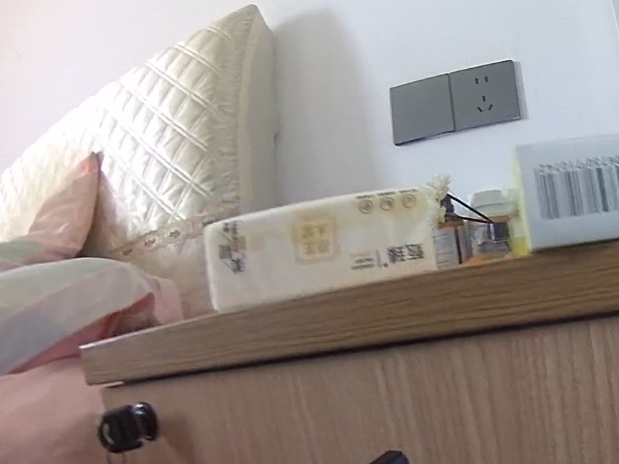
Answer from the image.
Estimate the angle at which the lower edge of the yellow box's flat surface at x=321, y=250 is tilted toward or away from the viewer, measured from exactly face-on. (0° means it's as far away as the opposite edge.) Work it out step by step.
Normal (right, down, forward): (-0.19, -0.12, -0.97)
Result: Toward the viewer by 5°.
